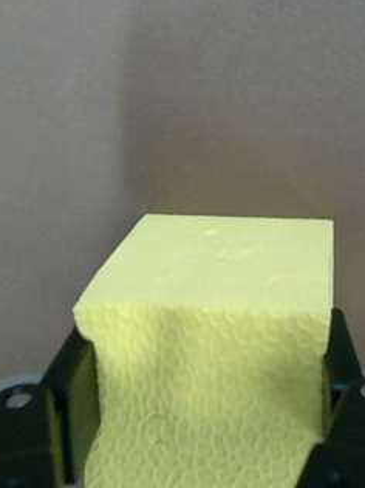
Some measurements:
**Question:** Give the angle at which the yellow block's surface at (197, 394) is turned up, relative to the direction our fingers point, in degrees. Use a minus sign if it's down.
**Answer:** 2

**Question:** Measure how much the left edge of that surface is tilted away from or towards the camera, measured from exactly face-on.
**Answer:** 12 deg away from the camera

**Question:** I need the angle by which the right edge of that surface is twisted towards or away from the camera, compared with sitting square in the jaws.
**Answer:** 7 deg towards the camera

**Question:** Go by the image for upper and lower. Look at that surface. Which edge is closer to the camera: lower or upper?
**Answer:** The upper edge

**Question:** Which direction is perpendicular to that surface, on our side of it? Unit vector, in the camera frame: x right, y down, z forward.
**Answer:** x=-0.22, y=0.27, z=-0.94

